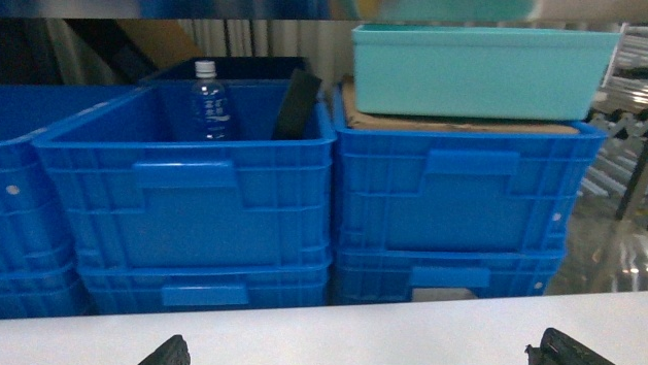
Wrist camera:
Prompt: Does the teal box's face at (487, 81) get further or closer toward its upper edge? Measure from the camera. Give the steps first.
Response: Normal (right, down, forward): (-0.10, 0.40, -0.91)
Result: closer

